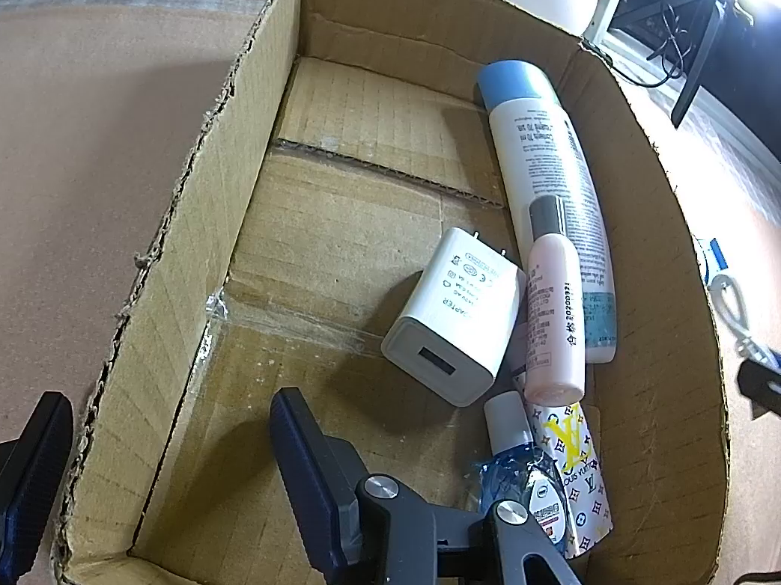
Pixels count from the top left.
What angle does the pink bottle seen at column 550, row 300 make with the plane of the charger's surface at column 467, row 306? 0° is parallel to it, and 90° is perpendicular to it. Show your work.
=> Ends: upper column 544, row 194; lower column 544, row 406
Axis, lower to upper (right, down, forward): x=0.14, y=-0.91, z=0.40
Other normal: x=0.37, y=-0.55, z=-0.75
Result: 14°
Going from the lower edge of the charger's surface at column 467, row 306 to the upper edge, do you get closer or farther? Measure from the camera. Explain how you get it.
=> Normal (right, down, forward): x=0.37, y=-0.55, z=-0.75
Result: farther
